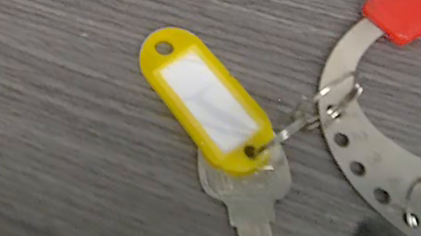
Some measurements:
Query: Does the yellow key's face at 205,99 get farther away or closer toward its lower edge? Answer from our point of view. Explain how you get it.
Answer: Normal (right, down, forward): [0.12, -0.49, -0.86]
Result: closer
